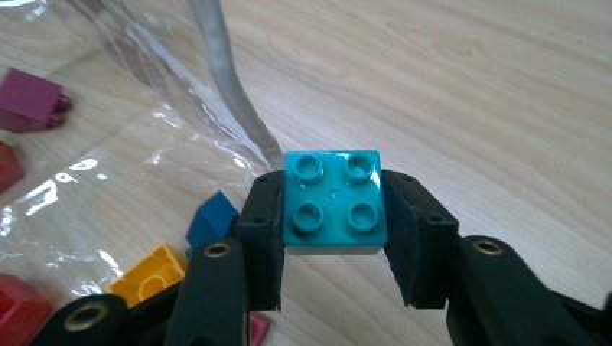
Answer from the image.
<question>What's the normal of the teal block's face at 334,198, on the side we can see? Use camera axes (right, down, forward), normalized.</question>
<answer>[-0.03, -0.39, -0.92]</answer>
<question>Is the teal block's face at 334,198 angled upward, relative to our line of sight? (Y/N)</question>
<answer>Y</answer>
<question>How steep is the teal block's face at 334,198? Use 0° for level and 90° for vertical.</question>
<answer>5°</answer>
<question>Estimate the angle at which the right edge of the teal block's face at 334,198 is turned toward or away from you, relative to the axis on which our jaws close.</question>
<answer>toward by 2°</answer>
